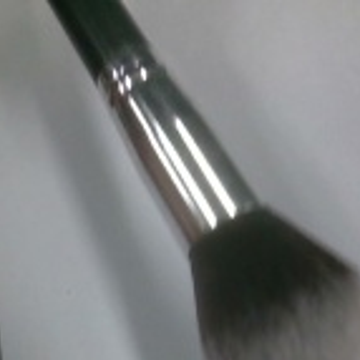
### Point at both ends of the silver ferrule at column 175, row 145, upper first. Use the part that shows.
column 119, row 58 and column 226, row 226

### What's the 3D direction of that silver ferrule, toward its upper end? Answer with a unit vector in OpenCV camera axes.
x=-0.47, y=-0.74, z=0.47

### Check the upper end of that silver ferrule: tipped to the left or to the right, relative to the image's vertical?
to the left

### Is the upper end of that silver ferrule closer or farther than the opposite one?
farther

